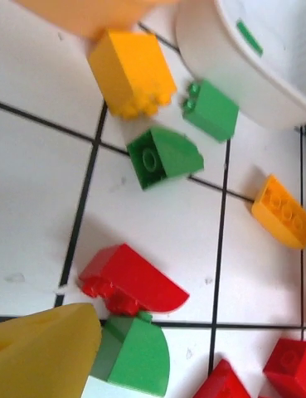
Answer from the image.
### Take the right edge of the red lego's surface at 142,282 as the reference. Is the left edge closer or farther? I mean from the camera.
closer

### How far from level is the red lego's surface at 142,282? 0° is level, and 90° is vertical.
2 degrees

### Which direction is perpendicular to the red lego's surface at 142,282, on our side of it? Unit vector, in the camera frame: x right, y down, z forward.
(0.45, -0.22, -0.86)

